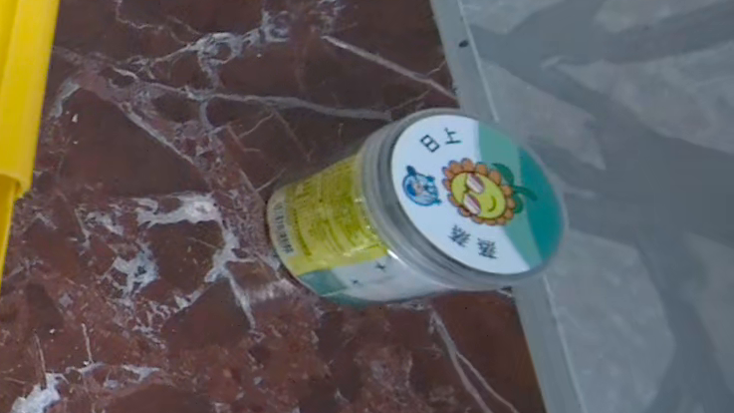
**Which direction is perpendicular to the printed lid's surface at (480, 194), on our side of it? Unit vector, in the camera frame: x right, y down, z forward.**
x=0.62, y=-0.29, z=-0.73

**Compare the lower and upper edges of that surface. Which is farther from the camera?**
upper

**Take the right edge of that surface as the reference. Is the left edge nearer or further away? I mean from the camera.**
nearer

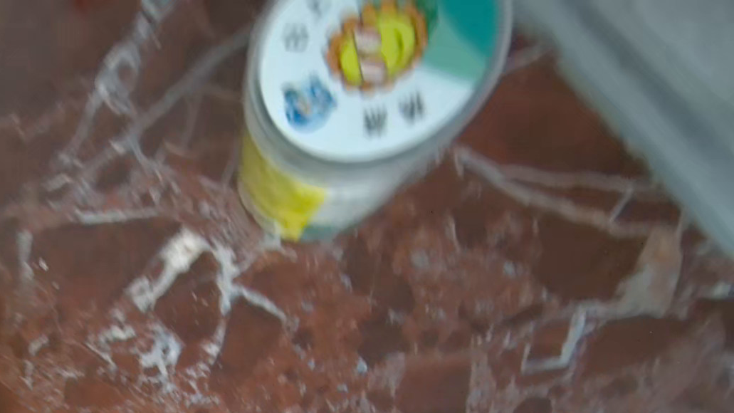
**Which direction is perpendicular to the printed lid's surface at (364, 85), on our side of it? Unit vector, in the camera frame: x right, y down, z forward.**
x=0.23, y=-0.29, z=-0.93

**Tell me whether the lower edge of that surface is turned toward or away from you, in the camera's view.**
toward

